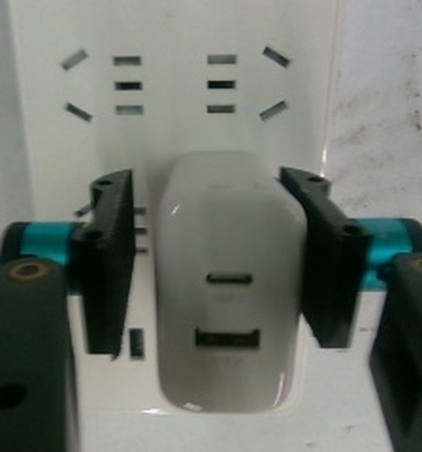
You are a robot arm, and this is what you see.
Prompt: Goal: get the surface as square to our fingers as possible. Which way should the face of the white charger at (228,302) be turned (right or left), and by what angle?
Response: Turn it 3° right

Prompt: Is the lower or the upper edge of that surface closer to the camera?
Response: Upper

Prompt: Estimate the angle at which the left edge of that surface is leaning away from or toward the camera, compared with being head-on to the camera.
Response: 5° toward

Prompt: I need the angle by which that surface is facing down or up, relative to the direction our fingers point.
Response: 3° up

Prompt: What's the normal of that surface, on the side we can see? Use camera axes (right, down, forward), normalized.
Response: x=0.04, y=0.27, z=-0.96

